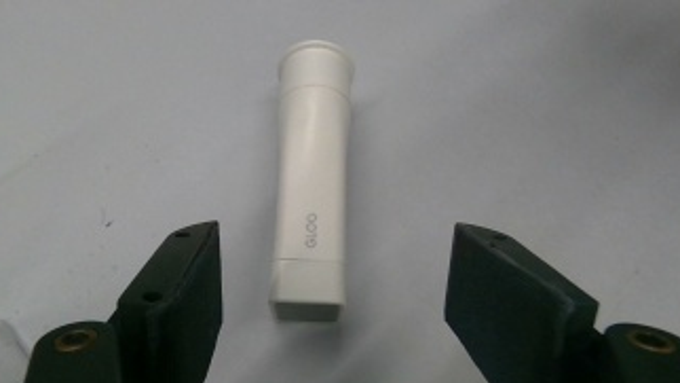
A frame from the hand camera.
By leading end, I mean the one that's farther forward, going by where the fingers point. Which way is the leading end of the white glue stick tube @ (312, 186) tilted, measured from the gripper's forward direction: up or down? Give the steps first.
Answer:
Ends: upper (319, 41); lower (305, 319)
Axis, lower to upper (right, down, forward): x=0.01, y=-0.85, z=0.53
Fingers: x=-0.07, y=-0.17, z=0.98
Result: Up
